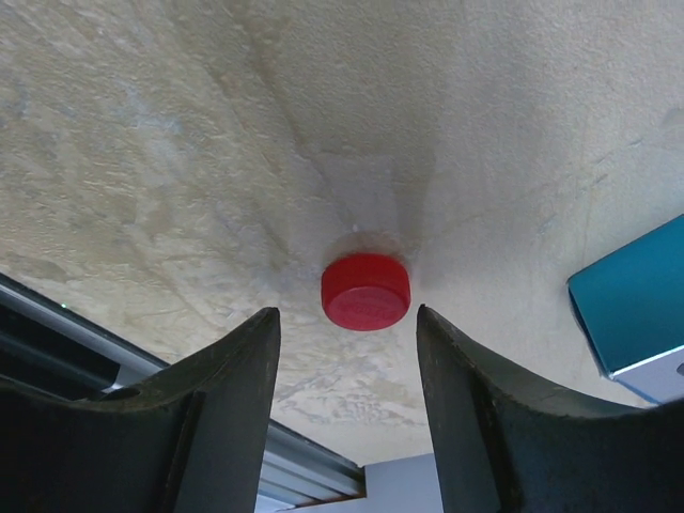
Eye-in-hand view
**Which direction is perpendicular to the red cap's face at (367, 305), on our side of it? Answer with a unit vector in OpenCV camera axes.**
(0.03, 0.71, -0.71)

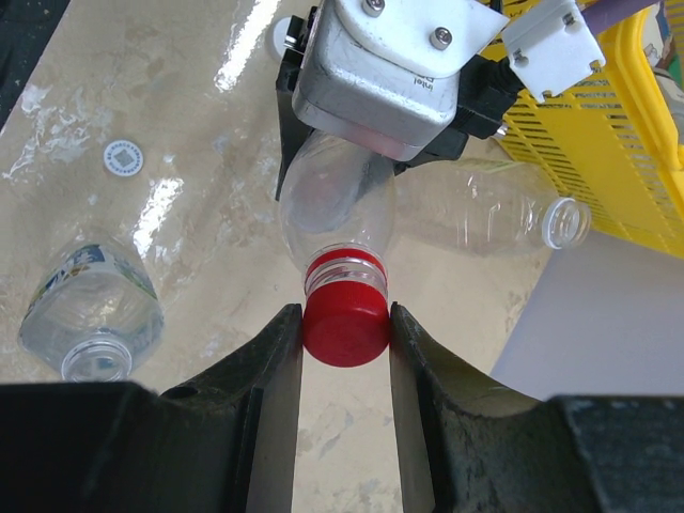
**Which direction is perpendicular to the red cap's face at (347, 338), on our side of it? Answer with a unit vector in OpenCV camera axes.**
(0.03, 0.56, -0.83)

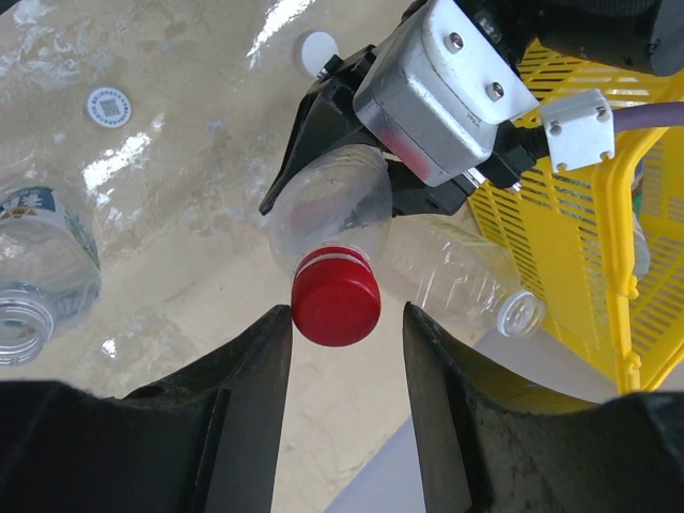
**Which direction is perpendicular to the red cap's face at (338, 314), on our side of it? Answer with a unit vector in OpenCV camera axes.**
(0.12, 0.45, -0.88)

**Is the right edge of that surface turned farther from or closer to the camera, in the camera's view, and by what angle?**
8° farther.

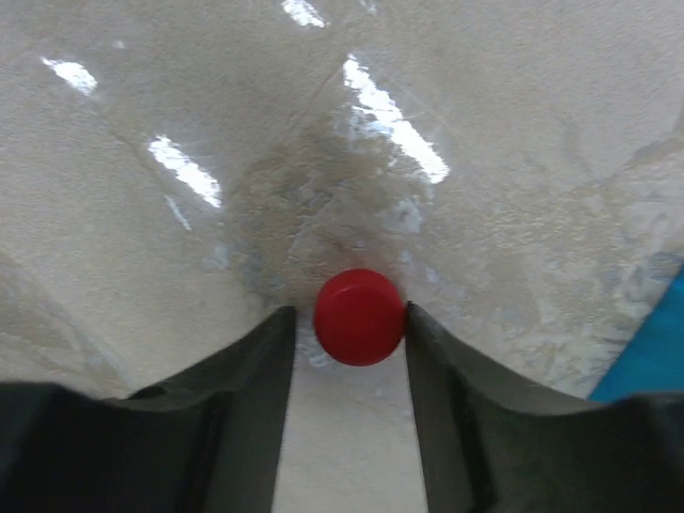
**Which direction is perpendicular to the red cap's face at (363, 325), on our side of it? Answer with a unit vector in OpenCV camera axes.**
(0.05, 0.26, -0.96)

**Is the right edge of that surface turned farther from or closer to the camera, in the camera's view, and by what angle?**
6° farther.

